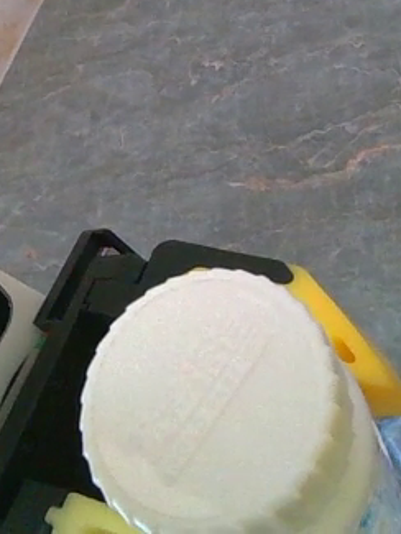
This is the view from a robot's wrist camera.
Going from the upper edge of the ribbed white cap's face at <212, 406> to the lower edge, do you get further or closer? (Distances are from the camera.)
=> closer
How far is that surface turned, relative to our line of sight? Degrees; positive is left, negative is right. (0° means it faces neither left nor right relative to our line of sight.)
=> 14
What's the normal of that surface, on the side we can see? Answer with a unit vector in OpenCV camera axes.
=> [-0.25, -0.47, -0.85]
